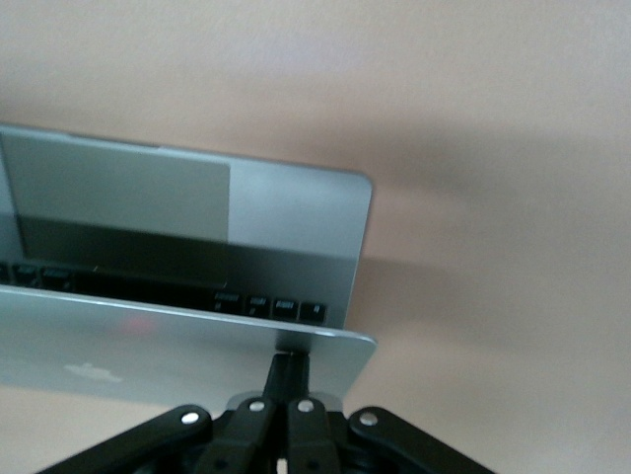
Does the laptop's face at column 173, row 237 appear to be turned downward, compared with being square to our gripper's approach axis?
Yes

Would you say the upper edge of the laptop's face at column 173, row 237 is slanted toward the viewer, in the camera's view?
Yes

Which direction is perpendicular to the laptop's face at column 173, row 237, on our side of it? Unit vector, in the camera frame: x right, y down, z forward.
[-0.03, 0.41, -0.91]

